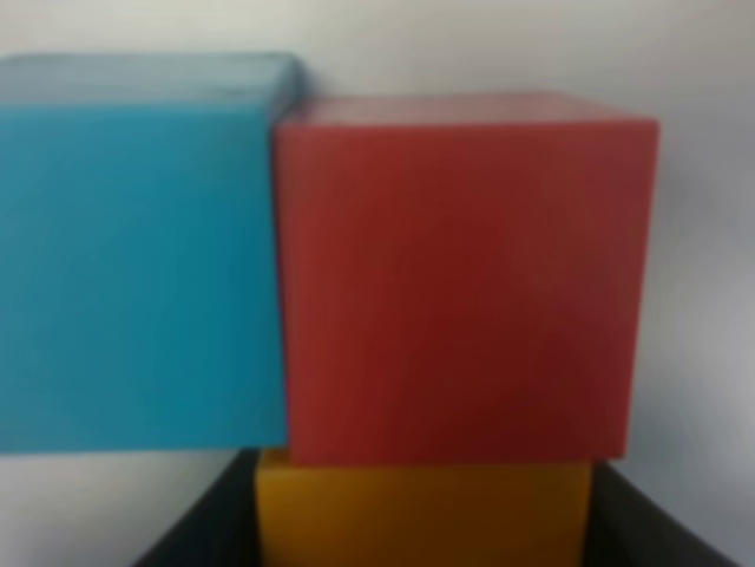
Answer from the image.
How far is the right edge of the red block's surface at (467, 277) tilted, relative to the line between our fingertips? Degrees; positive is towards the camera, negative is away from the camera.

-2

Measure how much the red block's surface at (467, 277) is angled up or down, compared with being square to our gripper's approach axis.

Up by 1°.

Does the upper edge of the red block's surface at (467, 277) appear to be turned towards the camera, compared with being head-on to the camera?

Yes.

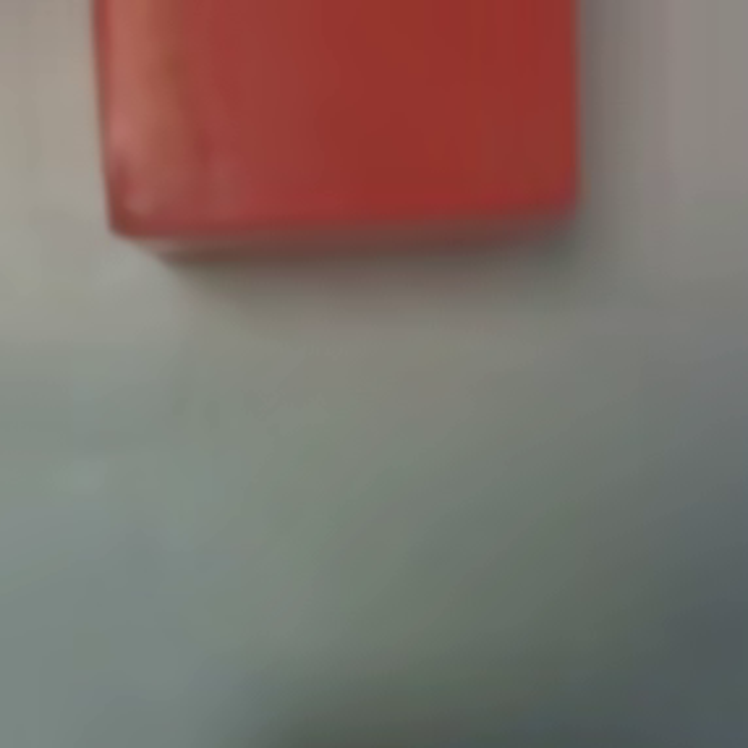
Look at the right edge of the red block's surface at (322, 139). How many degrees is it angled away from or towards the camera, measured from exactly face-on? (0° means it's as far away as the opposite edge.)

0°.

